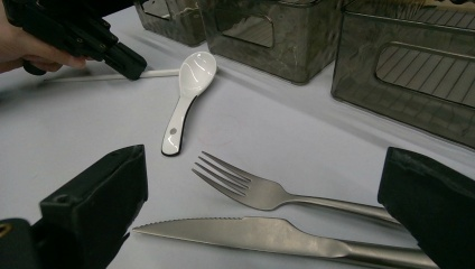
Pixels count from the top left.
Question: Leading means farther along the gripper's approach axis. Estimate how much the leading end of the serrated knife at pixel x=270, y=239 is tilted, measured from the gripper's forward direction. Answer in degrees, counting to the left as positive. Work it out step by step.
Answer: Ends: left x=135, y=220; right x=436, y=261
Axis, right to left (right, down, forward): [-0.97, -0.02, 0.26]
Fingers: [-0.01, -0.31, 0.95]
Result: 75

